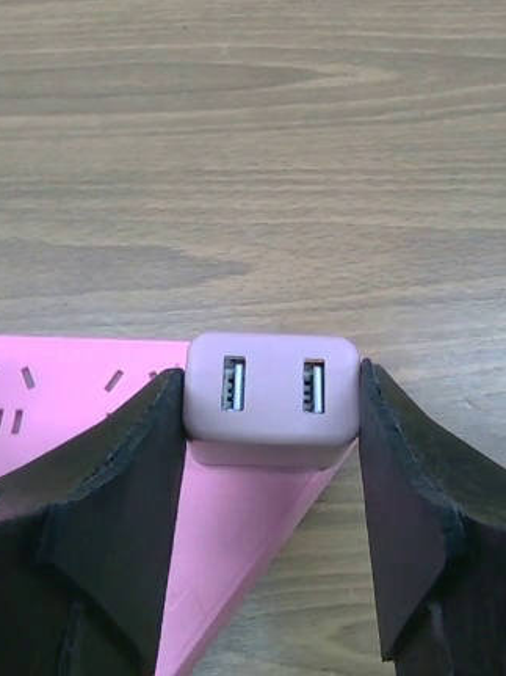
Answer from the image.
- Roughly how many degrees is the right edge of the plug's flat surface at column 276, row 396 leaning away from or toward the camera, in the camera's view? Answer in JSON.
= {"direction": "none", "degrees": 0}
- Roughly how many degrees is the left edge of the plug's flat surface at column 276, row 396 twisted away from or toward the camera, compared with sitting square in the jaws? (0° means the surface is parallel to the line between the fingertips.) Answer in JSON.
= {"direction": "toward", "degrees": 3}
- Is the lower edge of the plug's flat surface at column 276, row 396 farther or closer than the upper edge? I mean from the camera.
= closer
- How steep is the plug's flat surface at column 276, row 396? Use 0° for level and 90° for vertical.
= 8°
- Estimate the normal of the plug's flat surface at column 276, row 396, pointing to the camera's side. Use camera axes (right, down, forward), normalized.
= [-0.03, -0.25, -0.97]
